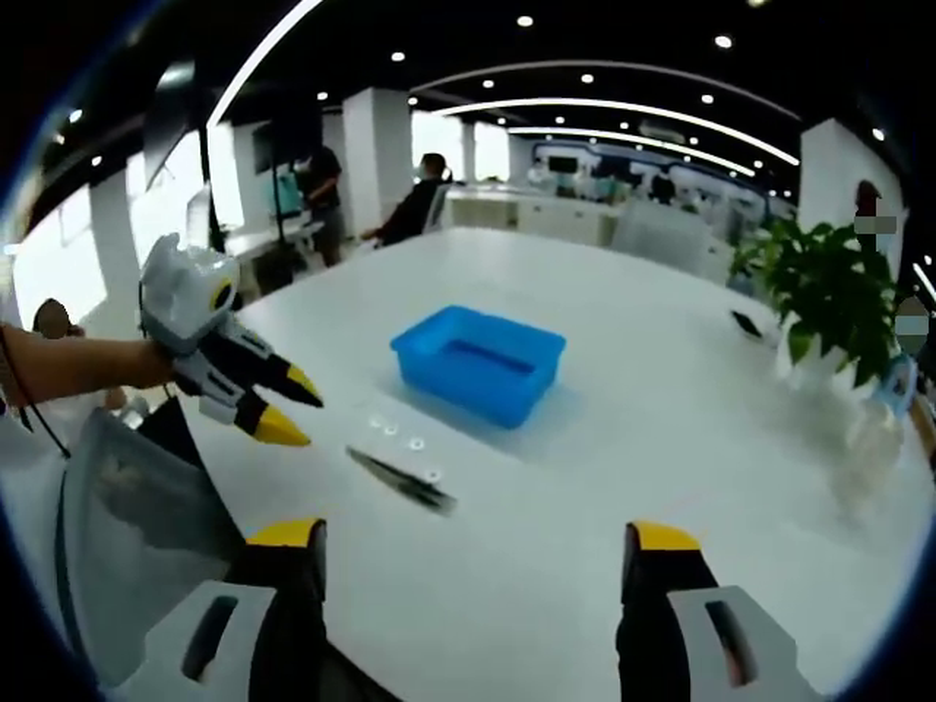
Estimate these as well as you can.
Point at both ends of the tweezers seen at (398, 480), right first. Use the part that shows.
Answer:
(453, 509) and (345, 448)
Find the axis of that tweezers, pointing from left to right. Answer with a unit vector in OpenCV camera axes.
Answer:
[0.87, 0.25, -0.43]
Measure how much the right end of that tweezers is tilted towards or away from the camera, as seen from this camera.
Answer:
towards by 29°
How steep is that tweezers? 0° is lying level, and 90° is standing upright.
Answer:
0°
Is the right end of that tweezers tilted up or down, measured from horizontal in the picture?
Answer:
down
